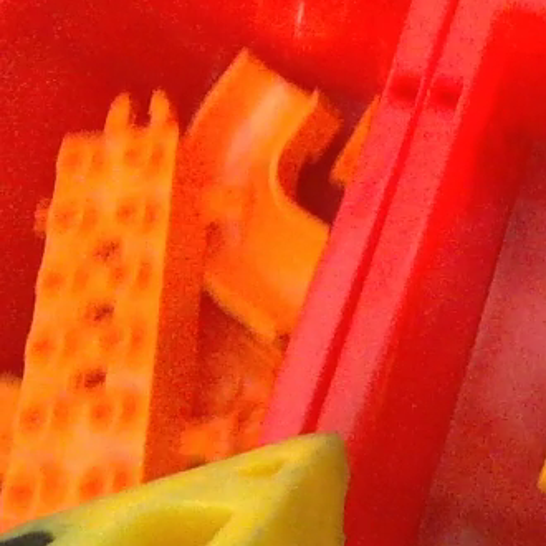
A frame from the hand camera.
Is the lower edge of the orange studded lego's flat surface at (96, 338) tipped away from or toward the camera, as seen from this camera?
Toward.
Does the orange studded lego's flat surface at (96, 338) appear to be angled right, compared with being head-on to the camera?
No.
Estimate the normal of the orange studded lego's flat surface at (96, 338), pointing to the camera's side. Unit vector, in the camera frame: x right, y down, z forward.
[-0.40, -0.24, -0.89]
